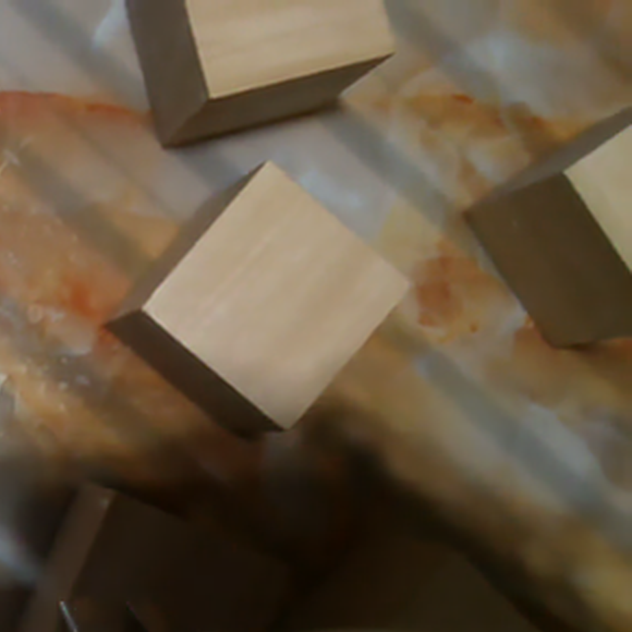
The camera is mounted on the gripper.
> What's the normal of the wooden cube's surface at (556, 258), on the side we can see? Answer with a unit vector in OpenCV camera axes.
(-0.75, 0.54, -0.39)
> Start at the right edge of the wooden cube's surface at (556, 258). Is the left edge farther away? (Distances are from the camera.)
yes
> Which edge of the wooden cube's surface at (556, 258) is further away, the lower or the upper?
lower
